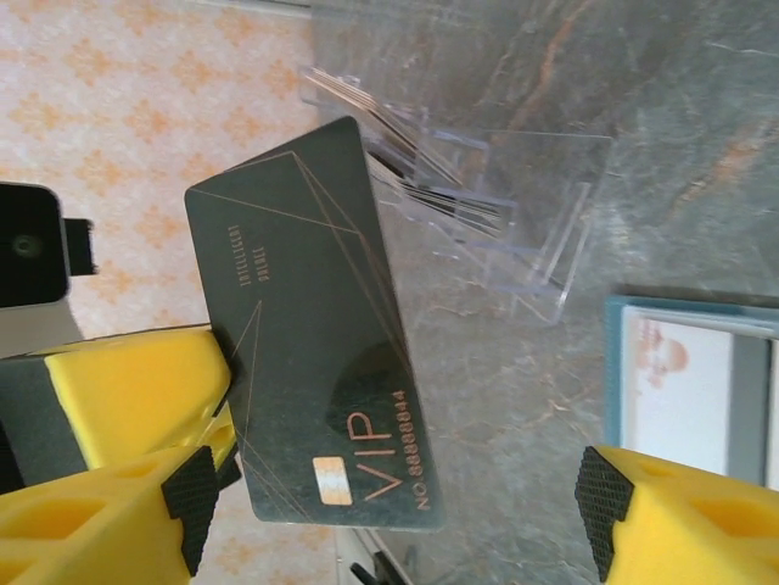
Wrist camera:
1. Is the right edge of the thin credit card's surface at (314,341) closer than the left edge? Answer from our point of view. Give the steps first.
Normal (right, down, forward): x=-0.48, y=0.11, z=-0.87
Result: Yep
